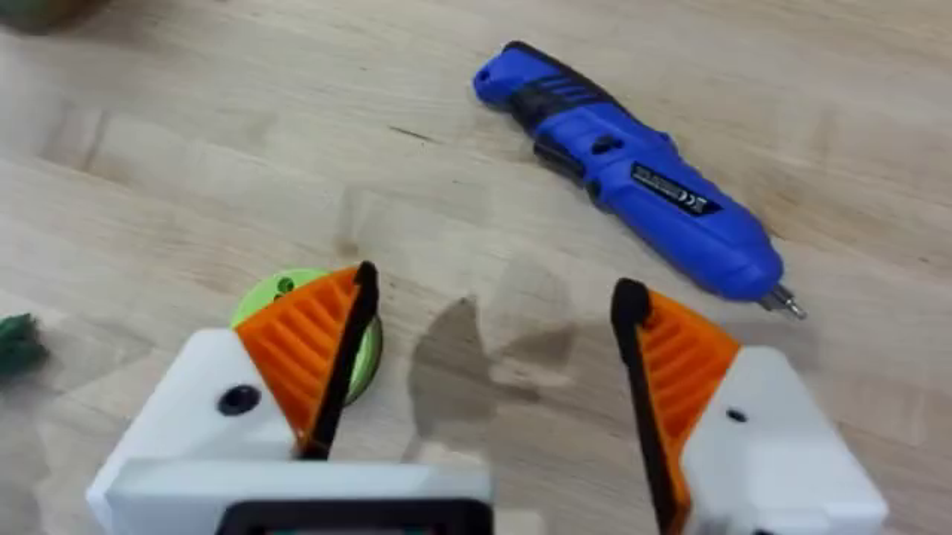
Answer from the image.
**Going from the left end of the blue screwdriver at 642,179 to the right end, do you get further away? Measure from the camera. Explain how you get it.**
Ends: right 804,317; left 492,52
Axis, left to right (right, down, forward): (0.69, 0.69, -0.23)
Result: No

